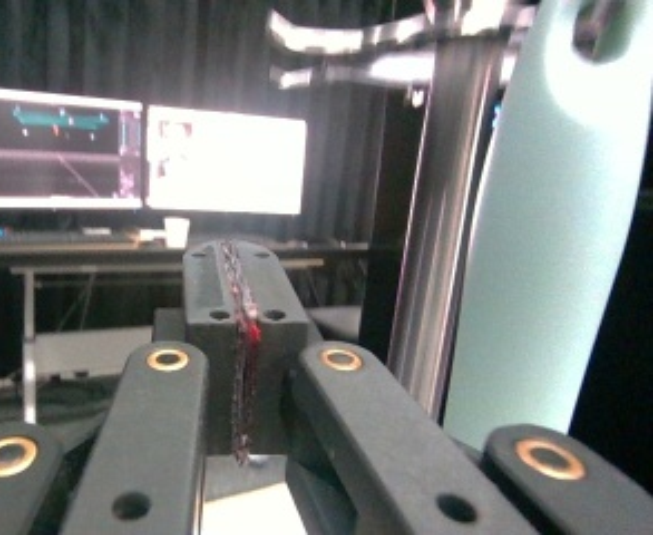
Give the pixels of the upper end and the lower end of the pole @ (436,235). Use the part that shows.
(462,40) and (411,414)

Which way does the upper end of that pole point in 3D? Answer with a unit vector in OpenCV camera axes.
(0.08, -0.97, -0.22)

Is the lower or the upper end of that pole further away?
The lower end

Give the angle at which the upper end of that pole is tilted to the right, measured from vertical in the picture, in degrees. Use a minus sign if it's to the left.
8

